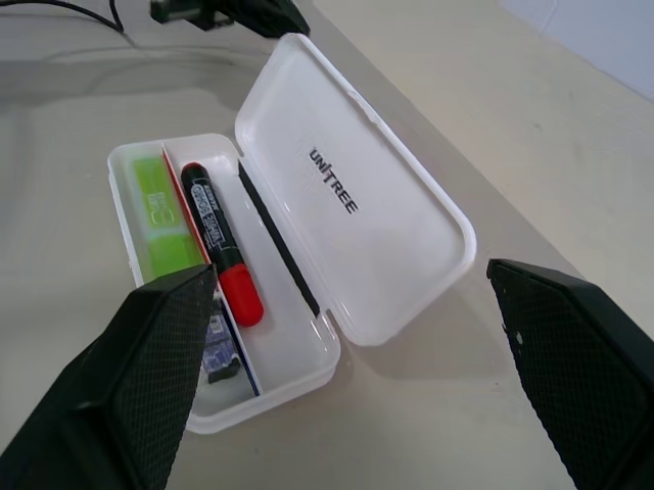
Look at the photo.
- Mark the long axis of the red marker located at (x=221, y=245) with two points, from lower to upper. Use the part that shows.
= (x=255, y=324) and (x=187, y=164)
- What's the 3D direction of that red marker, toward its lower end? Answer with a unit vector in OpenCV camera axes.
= x=0.45, y=0.76, z=-0.46
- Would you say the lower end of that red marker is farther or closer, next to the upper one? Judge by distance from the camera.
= closer
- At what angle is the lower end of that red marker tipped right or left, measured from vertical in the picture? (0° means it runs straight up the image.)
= right by 23°
